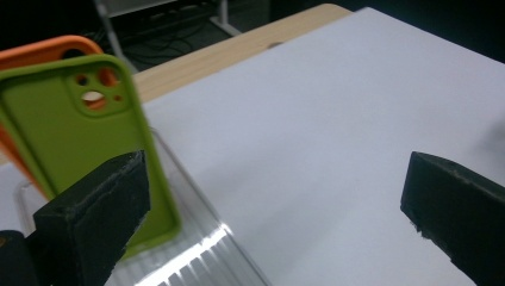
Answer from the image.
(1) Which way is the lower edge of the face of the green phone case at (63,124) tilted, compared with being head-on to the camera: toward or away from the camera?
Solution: away from the camera
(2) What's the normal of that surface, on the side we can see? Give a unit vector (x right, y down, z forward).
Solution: x=0.40, y=0.40, z=-0.82
